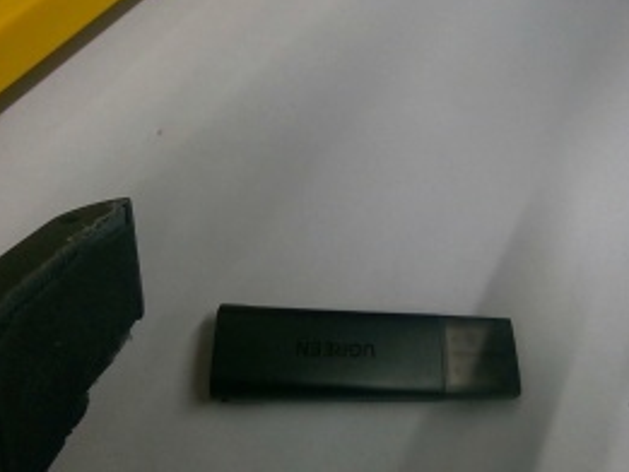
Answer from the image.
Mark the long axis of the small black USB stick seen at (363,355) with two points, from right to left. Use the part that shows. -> (517,357) and (211,353)
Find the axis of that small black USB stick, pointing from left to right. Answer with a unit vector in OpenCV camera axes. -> x=1.00, y=0.04, z=0.04
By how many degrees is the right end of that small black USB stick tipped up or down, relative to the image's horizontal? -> 1° down
